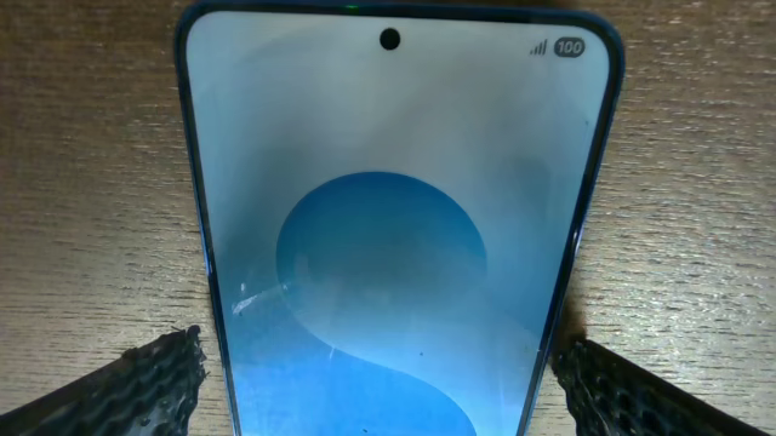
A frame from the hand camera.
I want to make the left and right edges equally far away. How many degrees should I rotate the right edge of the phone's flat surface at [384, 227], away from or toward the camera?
turn it away from the camera by 4°
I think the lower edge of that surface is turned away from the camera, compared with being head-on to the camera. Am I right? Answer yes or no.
yes
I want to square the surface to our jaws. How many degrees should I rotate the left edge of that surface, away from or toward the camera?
turn it toward the camera by 3°
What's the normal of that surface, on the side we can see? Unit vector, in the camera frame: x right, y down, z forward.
[-0.05, 0.37, -0.93]
